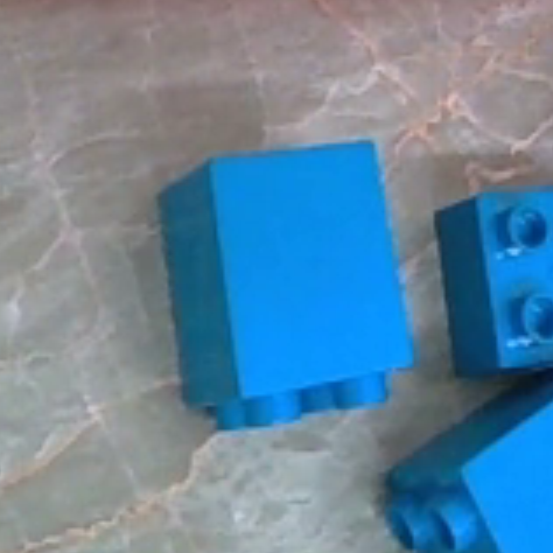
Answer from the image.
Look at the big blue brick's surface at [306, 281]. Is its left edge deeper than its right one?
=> No.
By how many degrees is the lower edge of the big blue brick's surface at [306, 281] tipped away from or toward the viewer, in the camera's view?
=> Toward by 6°.
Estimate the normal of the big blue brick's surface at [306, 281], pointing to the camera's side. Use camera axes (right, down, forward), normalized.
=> (0.30, -0.10, -0.95)
